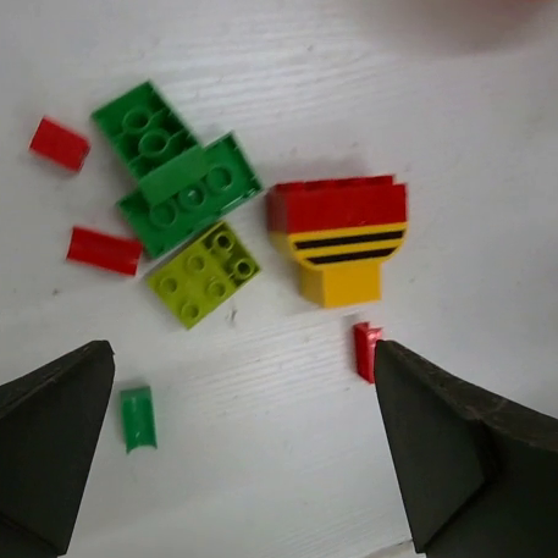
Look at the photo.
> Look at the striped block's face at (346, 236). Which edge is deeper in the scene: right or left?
right
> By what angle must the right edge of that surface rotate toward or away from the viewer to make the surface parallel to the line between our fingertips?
turn it toward the viewer by 16°
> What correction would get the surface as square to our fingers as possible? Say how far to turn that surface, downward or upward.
turn it down by 40°
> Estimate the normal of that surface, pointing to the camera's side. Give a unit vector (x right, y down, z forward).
(0.31, 0.15, -0.94)
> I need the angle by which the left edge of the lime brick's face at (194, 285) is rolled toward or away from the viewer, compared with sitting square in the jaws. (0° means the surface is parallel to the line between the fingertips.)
toward by 14°
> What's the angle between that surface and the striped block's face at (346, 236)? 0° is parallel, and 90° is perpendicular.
2°
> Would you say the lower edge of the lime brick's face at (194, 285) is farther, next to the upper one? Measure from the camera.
yes
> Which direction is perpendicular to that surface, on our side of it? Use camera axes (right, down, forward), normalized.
(0.29, 0.13, -0.95)
